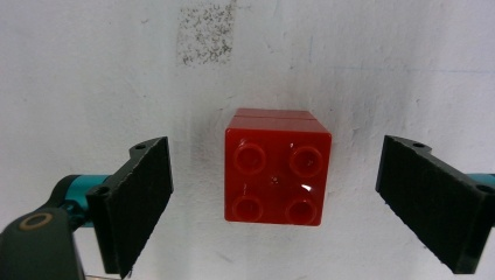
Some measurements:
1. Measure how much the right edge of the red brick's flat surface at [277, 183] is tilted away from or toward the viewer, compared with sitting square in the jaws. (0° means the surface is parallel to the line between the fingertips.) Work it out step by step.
Normal (right, down, forward): [-0.04, 0.21, -0.98]
Line between the fingertips: [1.00, 0.01, 0.01]
Result: 3° toward the viewer
